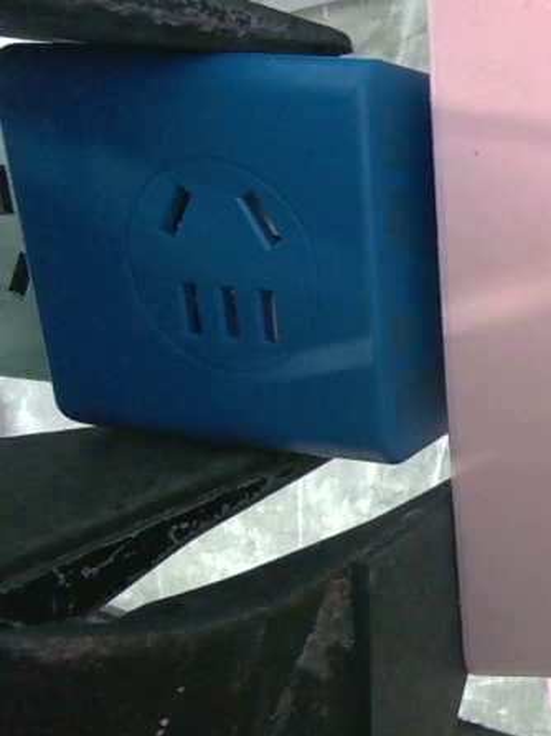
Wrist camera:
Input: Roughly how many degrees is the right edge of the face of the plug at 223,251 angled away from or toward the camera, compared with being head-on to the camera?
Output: Toward the camera by 39°
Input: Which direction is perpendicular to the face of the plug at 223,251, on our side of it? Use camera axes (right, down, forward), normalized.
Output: x=-0.58, y=0.23, z=-0.78
